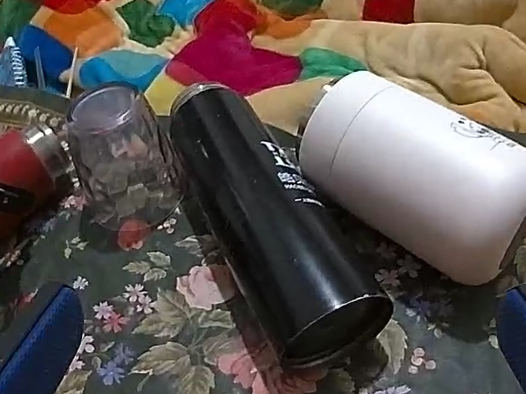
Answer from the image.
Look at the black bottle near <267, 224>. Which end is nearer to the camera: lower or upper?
the lower end
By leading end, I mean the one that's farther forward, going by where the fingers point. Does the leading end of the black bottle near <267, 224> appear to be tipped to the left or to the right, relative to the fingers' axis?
to the left
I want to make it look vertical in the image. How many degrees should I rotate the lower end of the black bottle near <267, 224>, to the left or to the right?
turn it to the left by 31°
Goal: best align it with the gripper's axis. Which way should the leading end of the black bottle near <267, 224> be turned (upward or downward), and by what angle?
turn it downward by 25°
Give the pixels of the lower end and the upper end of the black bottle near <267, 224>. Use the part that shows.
<348, 355> and <188, 91>
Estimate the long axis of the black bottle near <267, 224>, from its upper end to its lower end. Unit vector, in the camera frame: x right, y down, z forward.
(0.40, 0.64, -0.66)
